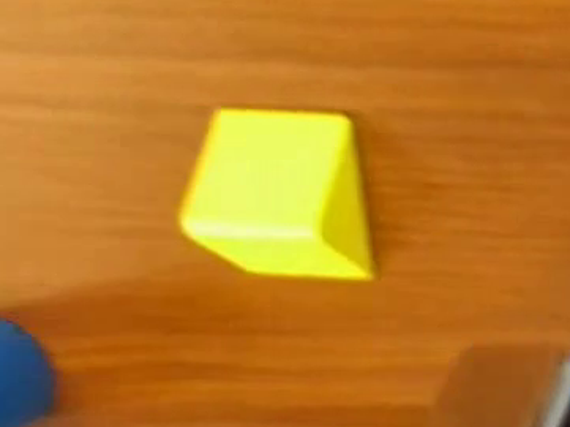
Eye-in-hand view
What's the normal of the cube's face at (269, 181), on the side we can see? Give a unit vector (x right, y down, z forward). [-0.44, -0.40, -0.81]
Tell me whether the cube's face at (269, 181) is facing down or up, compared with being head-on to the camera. Up.
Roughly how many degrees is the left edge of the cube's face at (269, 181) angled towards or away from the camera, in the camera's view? Away by 29 deg.
